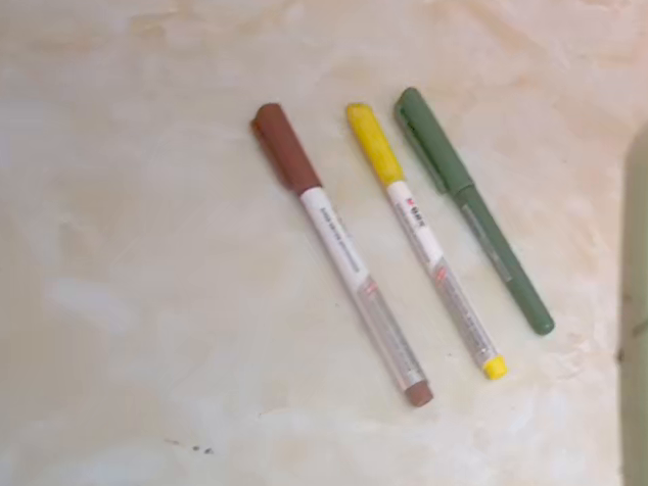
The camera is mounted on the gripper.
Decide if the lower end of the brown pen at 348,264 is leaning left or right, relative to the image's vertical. Right.
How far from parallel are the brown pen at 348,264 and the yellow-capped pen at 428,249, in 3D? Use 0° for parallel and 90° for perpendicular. 2°.
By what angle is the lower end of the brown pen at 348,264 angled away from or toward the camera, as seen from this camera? 23° toward.
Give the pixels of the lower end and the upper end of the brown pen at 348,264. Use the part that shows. 426,403 and 260,106
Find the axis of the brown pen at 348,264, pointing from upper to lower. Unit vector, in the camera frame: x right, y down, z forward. x=0.41, y=0.82, z=-0.41
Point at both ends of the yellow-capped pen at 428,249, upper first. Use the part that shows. 351,104 and 497,379
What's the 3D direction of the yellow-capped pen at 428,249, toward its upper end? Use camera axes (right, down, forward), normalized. x=-0.38, y=-0.83, z=0.42
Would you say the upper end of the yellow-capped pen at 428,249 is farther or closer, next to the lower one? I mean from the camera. Farther.
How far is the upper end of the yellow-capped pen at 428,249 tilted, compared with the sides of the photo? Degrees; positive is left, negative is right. 28
